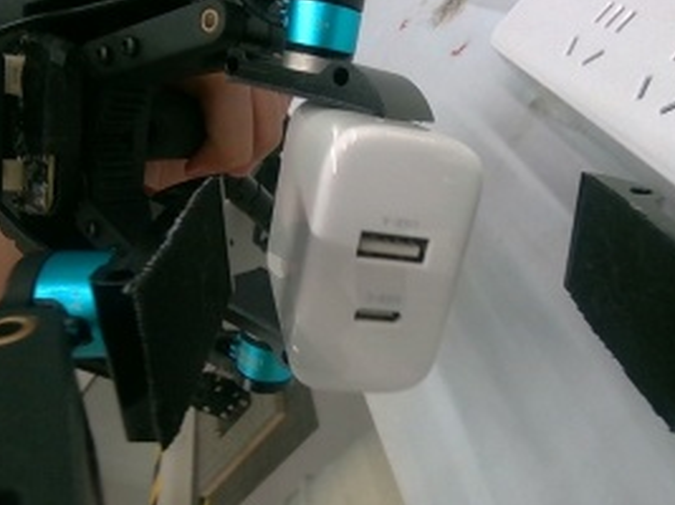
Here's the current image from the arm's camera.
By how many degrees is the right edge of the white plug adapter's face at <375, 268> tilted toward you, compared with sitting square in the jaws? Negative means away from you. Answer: -5
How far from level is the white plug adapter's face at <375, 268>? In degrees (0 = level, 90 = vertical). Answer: 75 degrees
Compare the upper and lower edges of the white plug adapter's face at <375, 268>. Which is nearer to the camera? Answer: upper
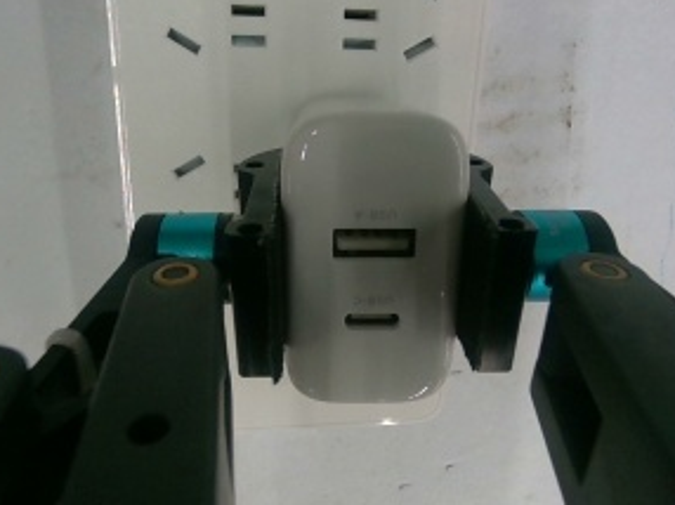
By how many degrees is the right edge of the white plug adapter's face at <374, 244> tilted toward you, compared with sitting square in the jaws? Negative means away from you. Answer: 1
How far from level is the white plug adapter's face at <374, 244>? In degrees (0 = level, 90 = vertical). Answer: 7 degrees
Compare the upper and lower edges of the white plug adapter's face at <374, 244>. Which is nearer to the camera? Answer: upper
